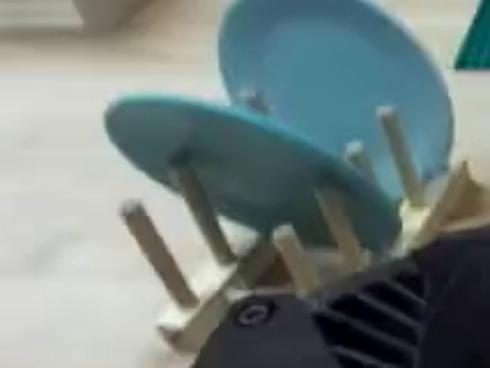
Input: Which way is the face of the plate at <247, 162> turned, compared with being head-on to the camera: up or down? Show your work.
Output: Normal (right, down, forward): [-0.41, 0.84, -0.36]
Result: Down
